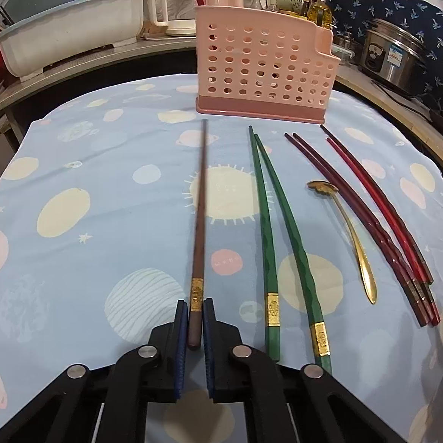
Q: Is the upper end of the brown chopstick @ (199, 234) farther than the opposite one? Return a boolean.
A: true
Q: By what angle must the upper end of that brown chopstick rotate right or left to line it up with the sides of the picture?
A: turn it 3° left
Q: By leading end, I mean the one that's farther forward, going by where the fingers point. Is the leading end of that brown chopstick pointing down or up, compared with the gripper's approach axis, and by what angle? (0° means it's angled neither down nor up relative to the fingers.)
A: 41° up
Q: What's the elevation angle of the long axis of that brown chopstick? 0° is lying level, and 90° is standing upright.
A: 1°
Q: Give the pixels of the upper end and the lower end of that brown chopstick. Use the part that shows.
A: (205, 119) and (194, 349)
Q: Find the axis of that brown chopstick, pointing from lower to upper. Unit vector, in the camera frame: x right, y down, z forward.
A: x=-0.02, y=-0.76, z=0.65
